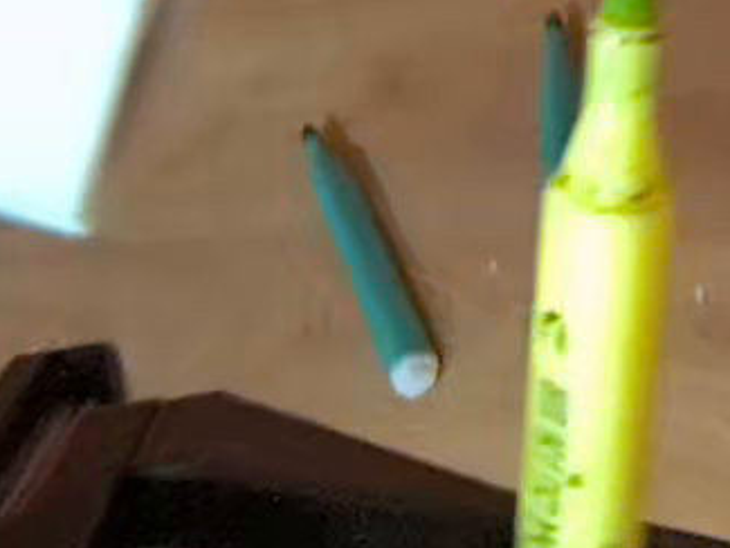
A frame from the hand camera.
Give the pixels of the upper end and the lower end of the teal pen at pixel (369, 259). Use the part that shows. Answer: (312, 126) and (426, 393)
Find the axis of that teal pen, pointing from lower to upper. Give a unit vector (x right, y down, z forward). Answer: (-0.32, -0.68, 0.66)
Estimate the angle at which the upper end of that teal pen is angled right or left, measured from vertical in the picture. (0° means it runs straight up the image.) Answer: Left by 23°
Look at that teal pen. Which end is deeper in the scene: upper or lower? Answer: Upper
